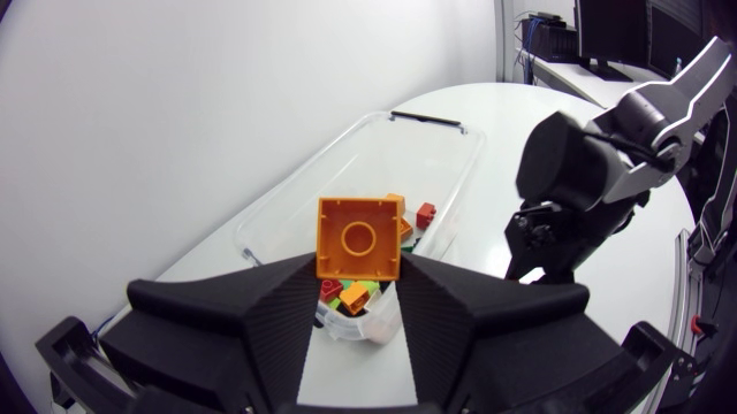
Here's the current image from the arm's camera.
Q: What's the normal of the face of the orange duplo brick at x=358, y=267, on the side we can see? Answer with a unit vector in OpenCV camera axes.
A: x=0.03, y=-0.18, z=-0.98
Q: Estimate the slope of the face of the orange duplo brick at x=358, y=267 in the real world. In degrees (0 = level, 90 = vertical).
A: 35°
